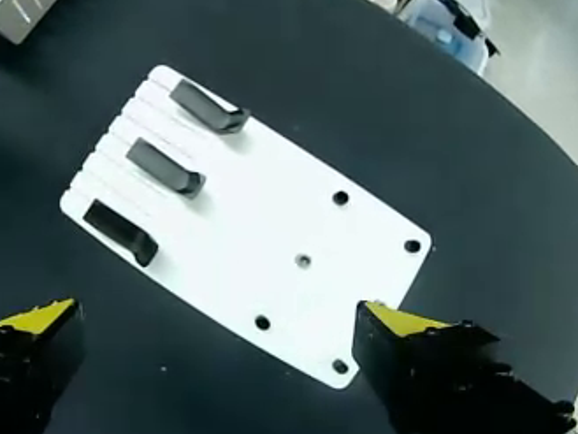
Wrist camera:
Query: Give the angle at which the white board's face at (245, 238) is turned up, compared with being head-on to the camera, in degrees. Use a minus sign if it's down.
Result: 1
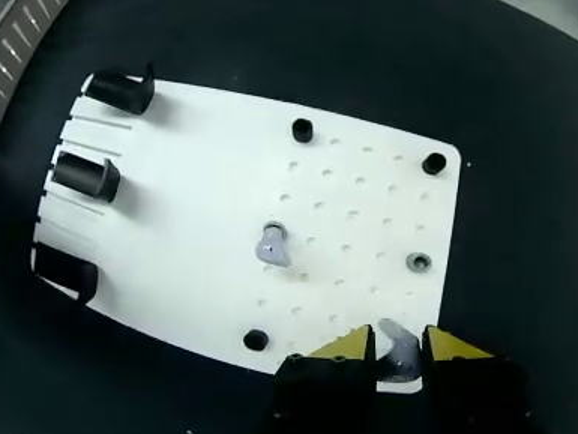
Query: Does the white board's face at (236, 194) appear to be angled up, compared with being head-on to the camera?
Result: yes
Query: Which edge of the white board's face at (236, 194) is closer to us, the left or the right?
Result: right
